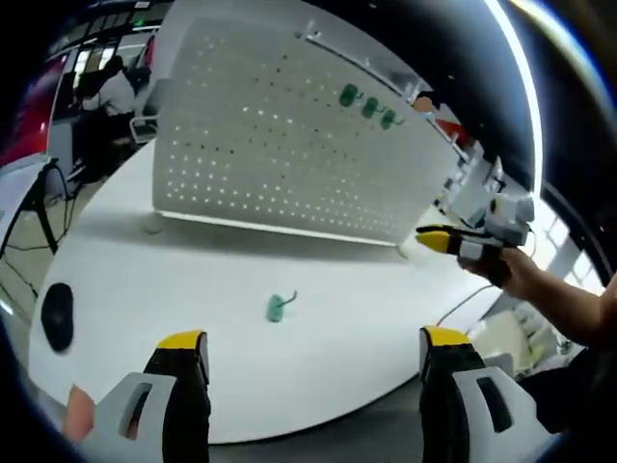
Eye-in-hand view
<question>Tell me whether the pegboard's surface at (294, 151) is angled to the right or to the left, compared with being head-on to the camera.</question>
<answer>right</answer>
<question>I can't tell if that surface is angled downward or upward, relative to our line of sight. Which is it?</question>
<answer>down</answer>
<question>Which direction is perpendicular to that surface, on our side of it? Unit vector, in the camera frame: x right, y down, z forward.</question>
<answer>[0.29, 0.64, -0.71]</answer>
